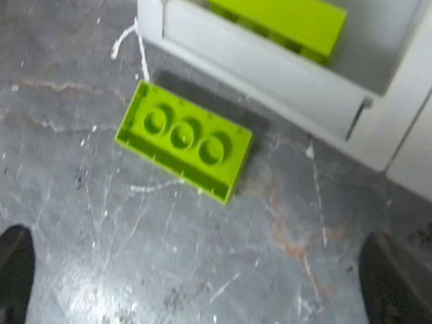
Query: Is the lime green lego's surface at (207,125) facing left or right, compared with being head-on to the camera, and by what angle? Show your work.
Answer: Normal (right, down, forward): (-0.33, 0.07, -0.94)
Result: 20° left
